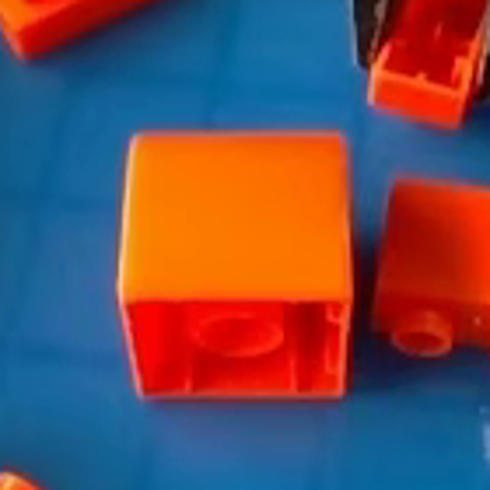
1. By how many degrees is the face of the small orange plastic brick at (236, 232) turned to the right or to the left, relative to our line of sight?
2 degrees left
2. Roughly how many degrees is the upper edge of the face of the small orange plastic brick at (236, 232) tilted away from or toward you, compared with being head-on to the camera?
31 degrees away
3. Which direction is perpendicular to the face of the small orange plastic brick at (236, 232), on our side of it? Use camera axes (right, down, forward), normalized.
x=-0.02, y=-0.50, z=-0.86
